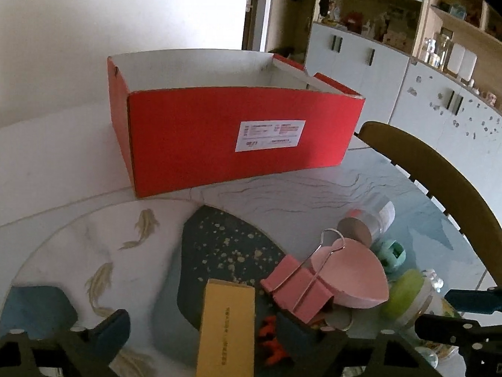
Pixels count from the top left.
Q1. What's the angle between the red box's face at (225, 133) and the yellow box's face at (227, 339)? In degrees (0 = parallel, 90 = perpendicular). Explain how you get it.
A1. Normal (right, down, forward): (0.46, 0.65, -0.61)
Other normal: (0.19, -0.78, -0.59)
Result: 87 deg

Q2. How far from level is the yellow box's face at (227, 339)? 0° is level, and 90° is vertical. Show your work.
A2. Normal (right, down, forward): (0.19, -0.78, -0.59)
Up: (0.17, -0.79, -0.59)
Result: 1 deg

